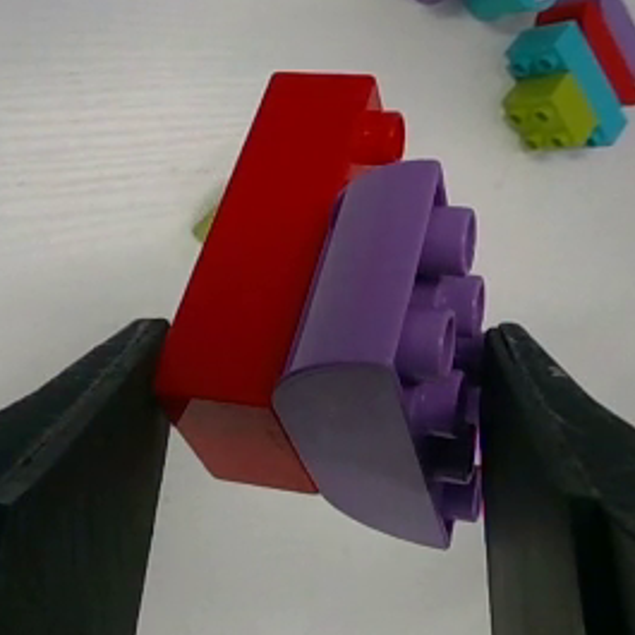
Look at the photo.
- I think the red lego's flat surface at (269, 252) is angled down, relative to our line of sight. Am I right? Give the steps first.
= Normal (right, down, forward): x=-0.22, y=-0.53, z=-0.82
Result: no
